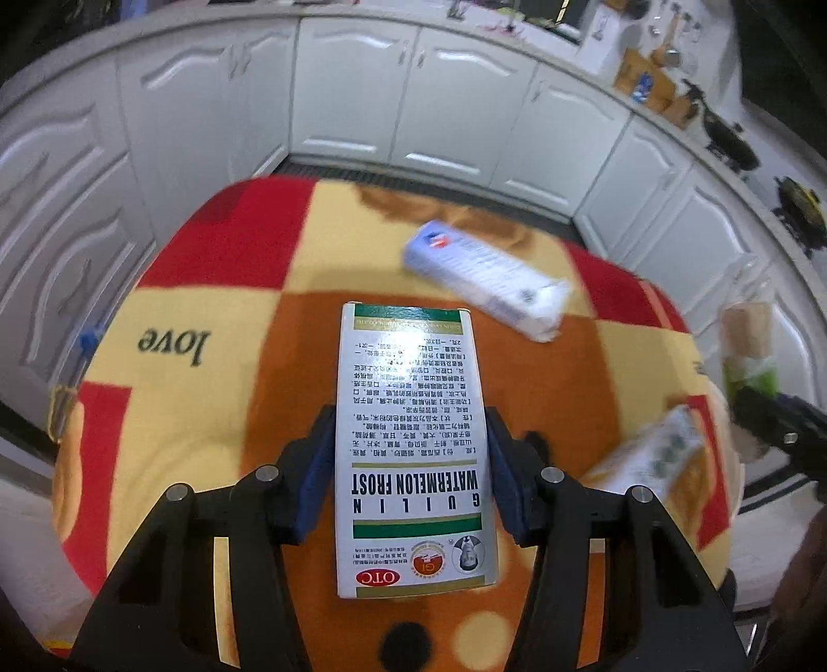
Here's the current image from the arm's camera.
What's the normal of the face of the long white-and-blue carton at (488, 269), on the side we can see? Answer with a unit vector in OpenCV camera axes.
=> (0.19, -0.51, -0.84)
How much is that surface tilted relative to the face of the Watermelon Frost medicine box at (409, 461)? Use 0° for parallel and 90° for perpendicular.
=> 2°.
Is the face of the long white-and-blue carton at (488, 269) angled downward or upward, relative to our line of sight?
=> Upward.
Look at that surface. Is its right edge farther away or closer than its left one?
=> Farther away.
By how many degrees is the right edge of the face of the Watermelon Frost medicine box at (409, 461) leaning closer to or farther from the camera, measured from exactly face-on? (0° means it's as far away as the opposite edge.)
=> 10° farther from the camera.
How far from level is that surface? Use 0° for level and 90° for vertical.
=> 5°.
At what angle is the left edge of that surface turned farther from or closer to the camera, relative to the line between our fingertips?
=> 9° closer to the camera.
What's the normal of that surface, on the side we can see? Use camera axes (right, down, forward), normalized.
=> (0.18, -0.48, -0.86)
